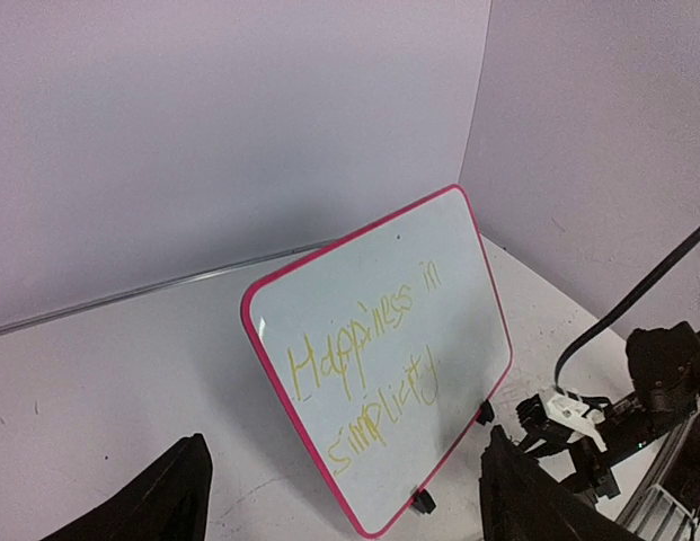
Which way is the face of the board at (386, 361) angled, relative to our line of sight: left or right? right
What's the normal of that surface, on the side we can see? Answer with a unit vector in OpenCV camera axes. [0.67, -0.10, -0.74]
